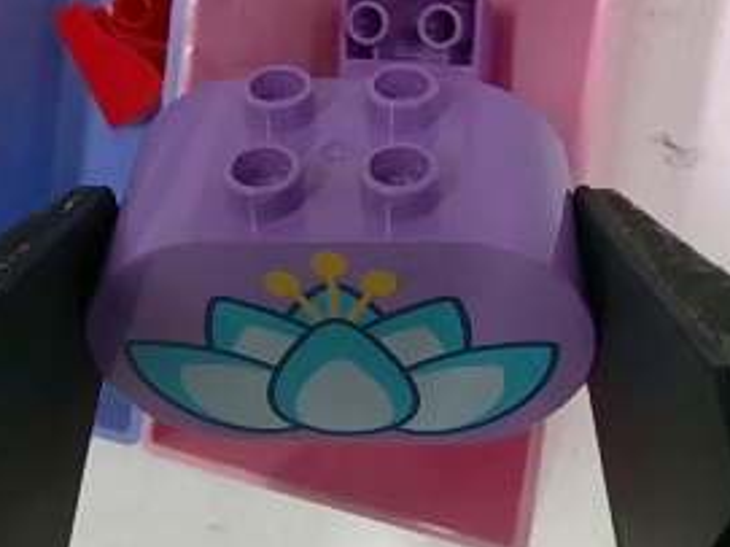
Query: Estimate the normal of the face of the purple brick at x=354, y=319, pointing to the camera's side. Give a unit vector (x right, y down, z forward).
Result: x=-0.04, y=0.70, z=-0.71
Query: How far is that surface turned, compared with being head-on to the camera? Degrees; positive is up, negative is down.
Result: -47
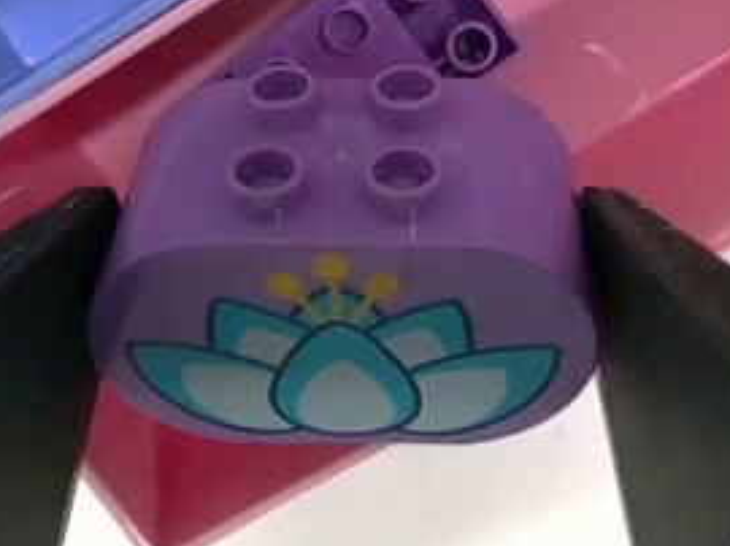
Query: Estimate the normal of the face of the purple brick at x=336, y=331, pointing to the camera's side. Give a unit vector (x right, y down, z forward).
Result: x=-0.10, y=0.64, z=-0.76
